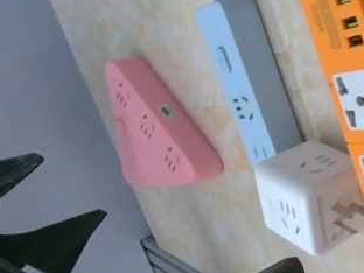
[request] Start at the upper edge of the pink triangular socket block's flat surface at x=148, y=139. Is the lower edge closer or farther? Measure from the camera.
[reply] Farther.
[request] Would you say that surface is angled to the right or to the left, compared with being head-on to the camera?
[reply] Left.
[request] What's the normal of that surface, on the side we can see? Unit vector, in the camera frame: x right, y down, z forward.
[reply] x=-0.85, y=0.28, z=-0.46
